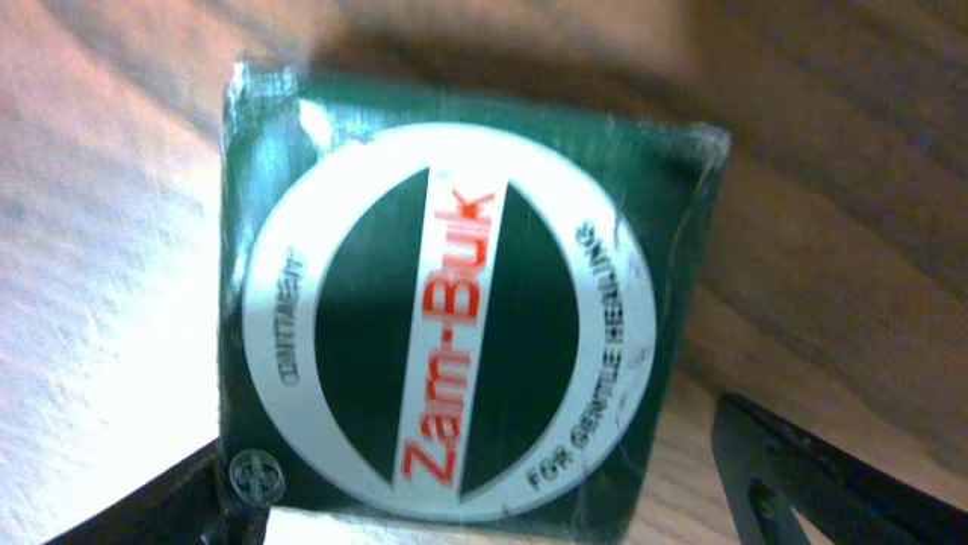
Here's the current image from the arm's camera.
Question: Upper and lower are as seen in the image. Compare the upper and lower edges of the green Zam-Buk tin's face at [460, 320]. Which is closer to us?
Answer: upper

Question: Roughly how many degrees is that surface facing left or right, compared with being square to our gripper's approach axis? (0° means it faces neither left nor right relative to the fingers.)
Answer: right by 1°

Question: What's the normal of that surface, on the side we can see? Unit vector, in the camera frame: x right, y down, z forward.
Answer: x=0.02, y=0.24, z=-0.97

